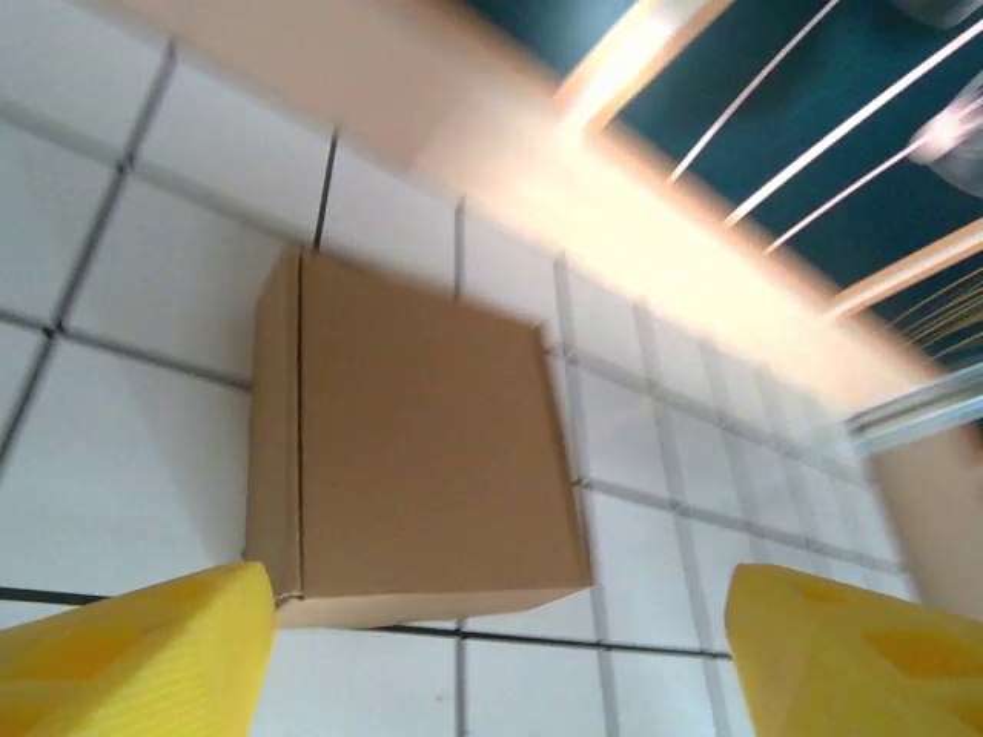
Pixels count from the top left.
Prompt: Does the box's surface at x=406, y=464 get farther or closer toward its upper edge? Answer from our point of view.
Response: Farther.

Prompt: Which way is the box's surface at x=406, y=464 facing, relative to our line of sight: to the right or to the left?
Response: Right.

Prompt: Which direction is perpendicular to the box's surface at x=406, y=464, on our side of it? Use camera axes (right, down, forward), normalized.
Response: (0.61, -0.44, -0.66)

